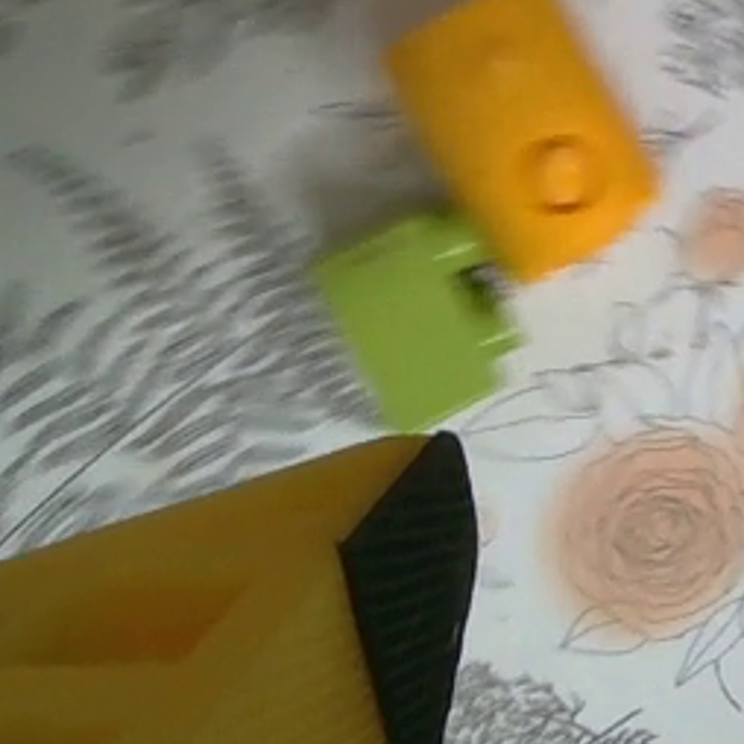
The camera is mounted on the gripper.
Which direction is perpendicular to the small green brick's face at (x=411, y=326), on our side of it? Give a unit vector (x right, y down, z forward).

[-0.02, 0.24, -0.97]

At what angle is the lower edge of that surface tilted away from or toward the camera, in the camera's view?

12 degrees away from the camera

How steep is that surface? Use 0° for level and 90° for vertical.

1 degree

